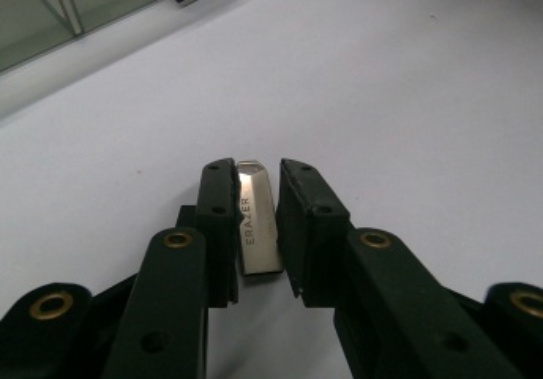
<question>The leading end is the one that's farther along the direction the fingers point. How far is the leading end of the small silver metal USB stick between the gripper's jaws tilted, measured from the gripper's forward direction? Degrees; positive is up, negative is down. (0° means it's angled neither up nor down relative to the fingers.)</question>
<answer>47</answer>
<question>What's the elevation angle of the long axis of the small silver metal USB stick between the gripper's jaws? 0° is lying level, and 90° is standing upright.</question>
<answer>2°</answer>
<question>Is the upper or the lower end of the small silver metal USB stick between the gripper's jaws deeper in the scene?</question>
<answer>Upper</answer>
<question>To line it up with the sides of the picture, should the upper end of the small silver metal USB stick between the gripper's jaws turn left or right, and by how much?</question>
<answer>Turn it right by 4°</answer>
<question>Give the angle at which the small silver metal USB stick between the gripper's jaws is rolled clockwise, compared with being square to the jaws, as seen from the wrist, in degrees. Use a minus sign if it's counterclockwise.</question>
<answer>-3</answer>
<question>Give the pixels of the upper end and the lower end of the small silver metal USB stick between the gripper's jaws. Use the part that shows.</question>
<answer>column 253, row 160 and column 262, row 273</answer>
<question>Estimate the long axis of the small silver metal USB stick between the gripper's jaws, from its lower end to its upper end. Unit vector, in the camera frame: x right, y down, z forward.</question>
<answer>(-0.09, -0.90, 0.42)</answer>
